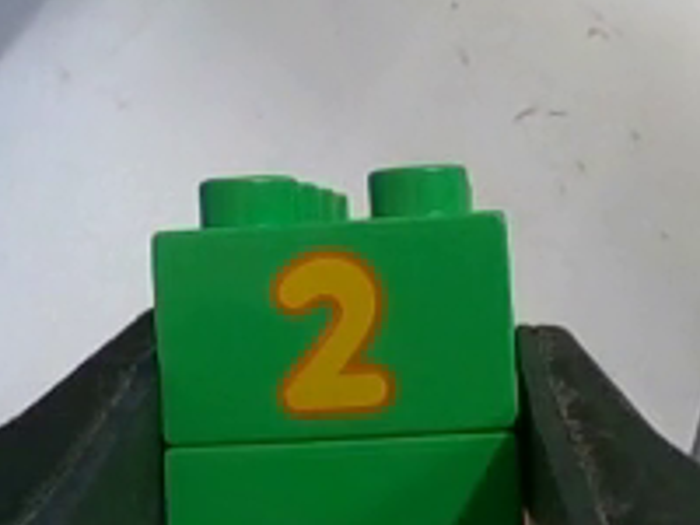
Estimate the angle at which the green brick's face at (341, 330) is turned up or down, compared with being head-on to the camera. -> 4 deg down
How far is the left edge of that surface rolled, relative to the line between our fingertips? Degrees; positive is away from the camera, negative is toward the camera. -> 3
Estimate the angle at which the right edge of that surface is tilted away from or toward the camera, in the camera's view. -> 7 deg toward
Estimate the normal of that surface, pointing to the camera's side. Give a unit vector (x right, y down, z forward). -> x=-0.11, y=0.01, z=-0.99
